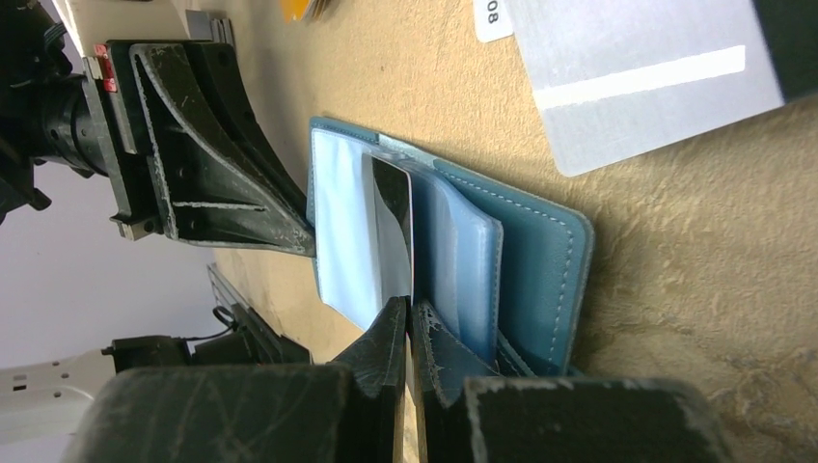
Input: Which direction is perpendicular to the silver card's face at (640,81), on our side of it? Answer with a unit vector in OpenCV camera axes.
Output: x=-0.83, y=0.22, z=-0.51
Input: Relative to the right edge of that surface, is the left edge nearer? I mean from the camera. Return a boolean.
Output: False
